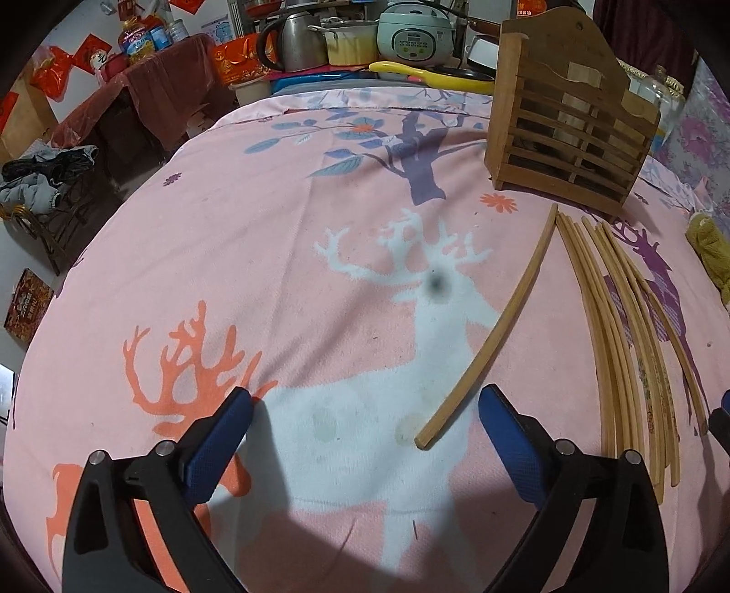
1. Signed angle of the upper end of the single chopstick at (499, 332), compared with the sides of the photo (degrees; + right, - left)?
30
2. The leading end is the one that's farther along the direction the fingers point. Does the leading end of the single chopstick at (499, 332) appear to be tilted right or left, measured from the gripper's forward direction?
right
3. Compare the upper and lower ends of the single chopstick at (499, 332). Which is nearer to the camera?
lower
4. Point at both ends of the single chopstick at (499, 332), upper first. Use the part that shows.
(559, 205) and (419, 449)
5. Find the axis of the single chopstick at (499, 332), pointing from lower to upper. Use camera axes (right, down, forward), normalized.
x=0.65, y=-0.63, z=0.42
